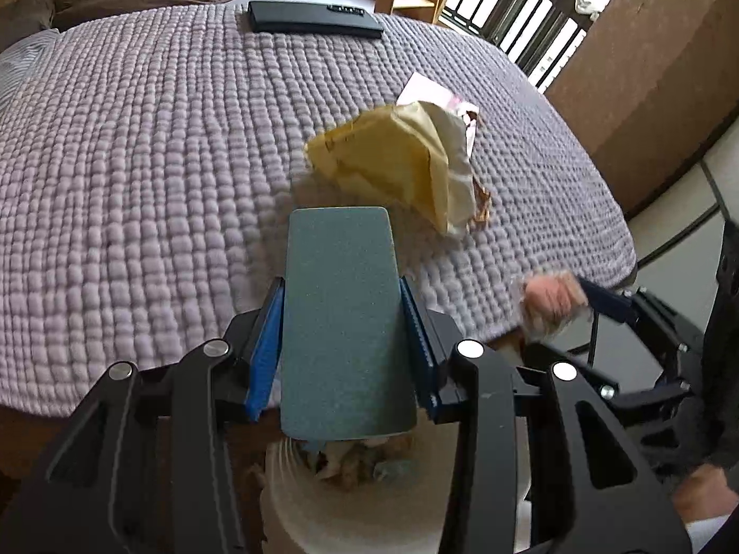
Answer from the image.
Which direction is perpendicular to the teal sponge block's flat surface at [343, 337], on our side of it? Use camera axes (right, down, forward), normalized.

[0.08, -0.44, -0.89]

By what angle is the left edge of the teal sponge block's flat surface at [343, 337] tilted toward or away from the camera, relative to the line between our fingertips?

1 degree away from the camera

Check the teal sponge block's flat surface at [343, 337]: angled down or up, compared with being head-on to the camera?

up

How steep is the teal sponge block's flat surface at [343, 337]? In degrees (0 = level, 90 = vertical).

15 degrees

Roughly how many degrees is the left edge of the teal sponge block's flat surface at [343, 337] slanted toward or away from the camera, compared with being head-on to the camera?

0 degrees

